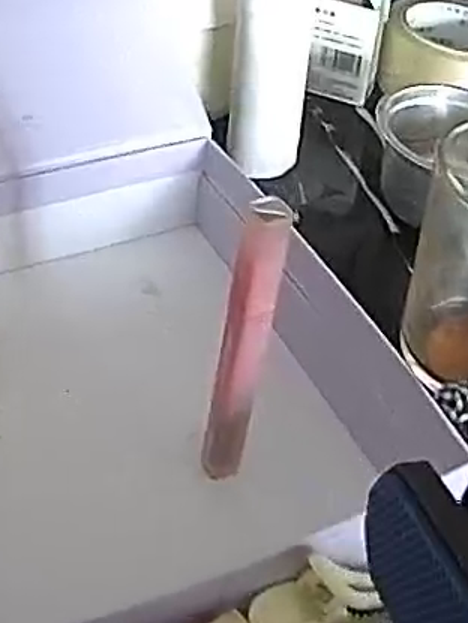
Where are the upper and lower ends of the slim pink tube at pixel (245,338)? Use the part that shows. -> (271,197) and (217,479)
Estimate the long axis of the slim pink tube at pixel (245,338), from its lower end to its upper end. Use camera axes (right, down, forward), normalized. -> [0.12, -0.72, -0.68]
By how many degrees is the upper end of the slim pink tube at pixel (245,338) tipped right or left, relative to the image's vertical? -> 11° right
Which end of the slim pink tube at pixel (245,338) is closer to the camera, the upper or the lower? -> the upper end
